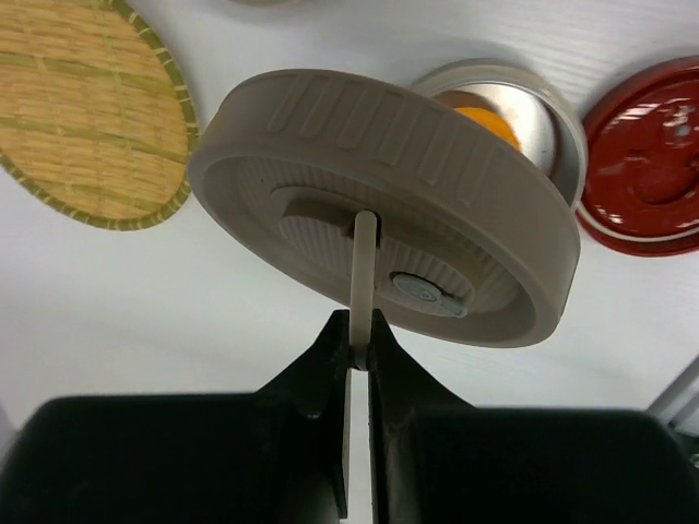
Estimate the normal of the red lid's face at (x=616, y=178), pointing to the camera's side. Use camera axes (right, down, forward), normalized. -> (-0.12, 0.53, -0.84)
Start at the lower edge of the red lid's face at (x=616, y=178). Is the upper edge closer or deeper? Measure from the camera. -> closer
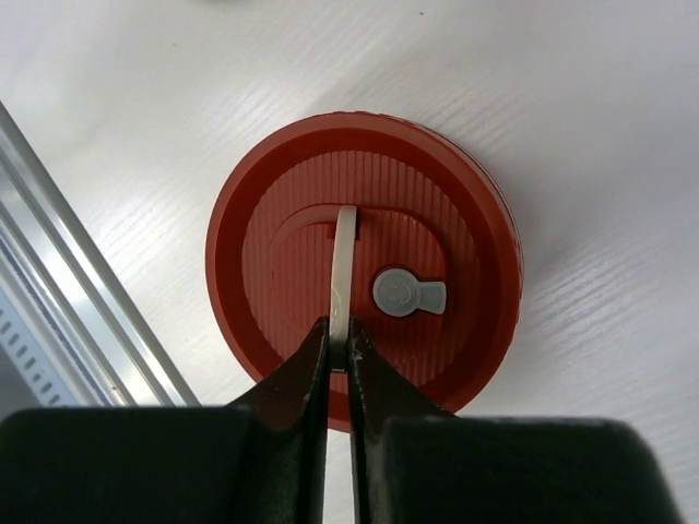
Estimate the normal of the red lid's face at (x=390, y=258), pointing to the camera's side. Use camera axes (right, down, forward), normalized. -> (-0.33, 0.15, -0.93)
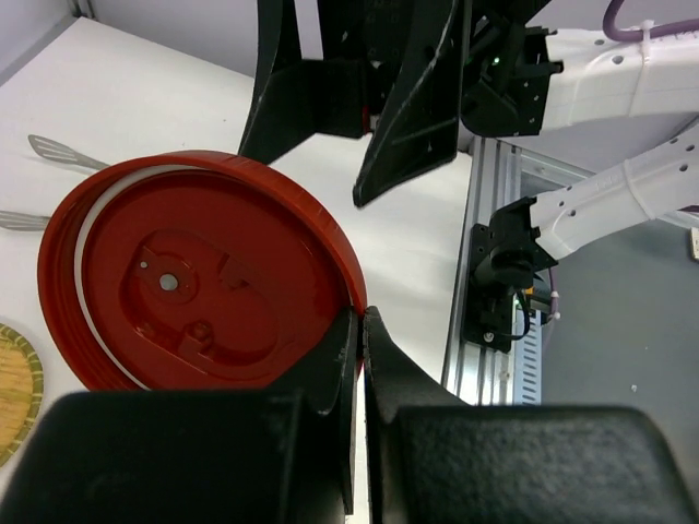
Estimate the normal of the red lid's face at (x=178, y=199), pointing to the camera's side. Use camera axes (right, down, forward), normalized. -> (-0.15, 0.37, -0.92)
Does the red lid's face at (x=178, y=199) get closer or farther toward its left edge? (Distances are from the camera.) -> farther
